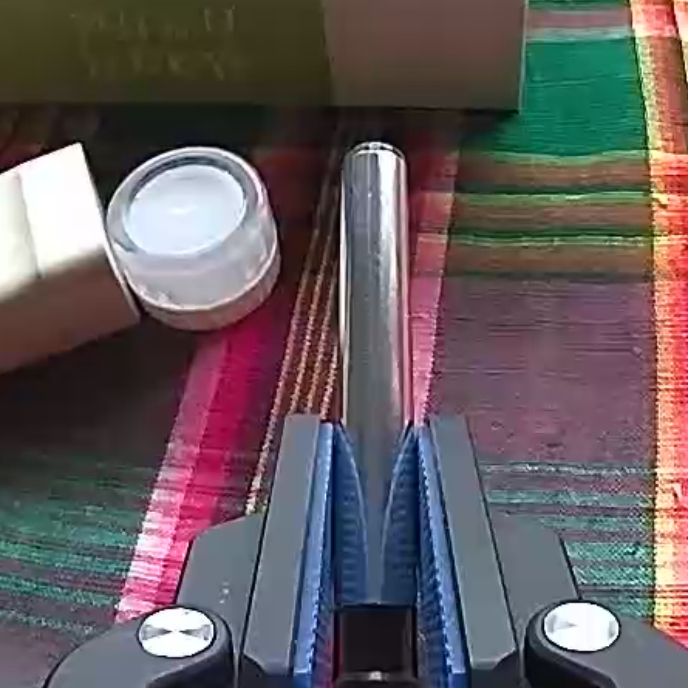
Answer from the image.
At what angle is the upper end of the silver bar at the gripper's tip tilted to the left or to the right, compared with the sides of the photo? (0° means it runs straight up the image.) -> left by 1°
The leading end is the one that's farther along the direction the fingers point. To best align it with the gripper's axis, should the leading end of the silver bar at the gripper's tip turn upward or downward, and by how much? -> turn it down by 45°
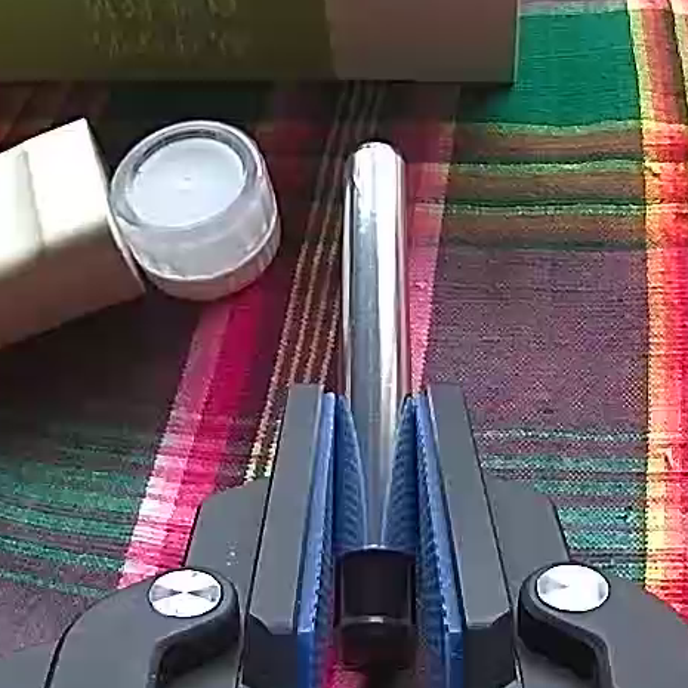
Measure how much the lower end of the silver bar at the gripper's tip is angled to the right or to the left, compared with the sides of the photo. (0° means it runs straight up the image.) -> 0°
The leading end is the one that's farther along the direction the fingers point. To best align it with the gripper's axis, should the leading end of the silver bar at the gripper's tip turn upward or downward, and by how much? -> turn it down by 38°
